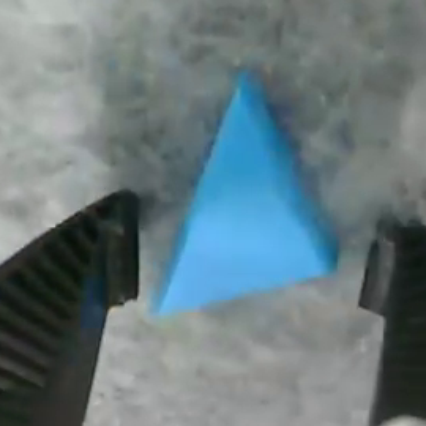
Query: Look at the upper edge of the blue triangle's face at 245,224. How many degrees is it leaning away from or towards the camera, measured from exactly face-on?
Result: 44° towards.
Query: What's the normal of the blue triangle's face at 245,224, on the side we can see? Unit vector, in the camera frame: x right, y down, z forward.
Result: (-0.02, 0.68, -0.73)
